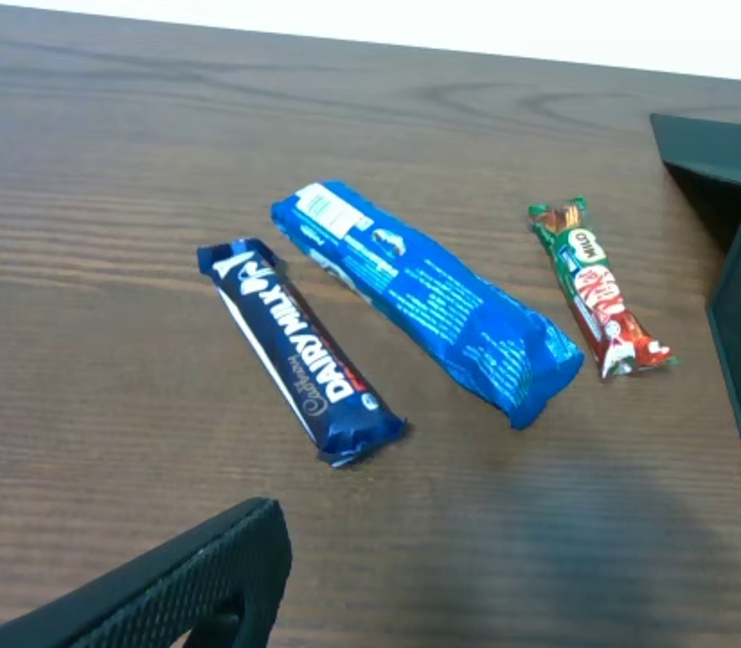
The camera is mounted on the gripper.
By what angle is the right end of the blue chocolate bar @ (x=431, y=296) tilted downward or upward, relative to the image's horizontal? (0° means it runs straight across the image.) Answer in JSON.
{"direction": "down", "degrees": 38}
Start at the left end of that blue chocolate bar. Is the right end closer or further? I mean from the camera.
Closer.
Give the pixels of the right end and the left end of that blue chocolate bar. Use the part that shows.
(x=559, y=397) and (x=290, y=185)
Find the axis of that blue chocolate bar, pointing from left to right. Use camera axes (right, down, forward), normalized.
(0.65, 0.57, -0.51)
